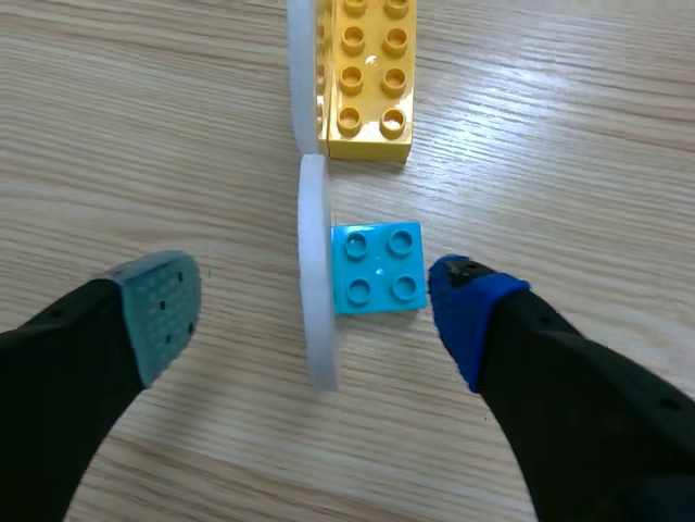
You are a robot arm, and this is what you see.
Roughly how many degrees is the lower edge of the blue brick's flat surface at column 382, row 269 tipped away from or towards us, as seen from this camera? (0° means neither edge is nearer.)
Away by 1°

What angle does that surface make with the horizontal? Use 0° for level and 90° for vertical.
7°

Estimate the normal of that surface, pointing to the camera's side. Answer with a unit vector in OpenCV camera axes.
[0.01, -0.01, -1.00]

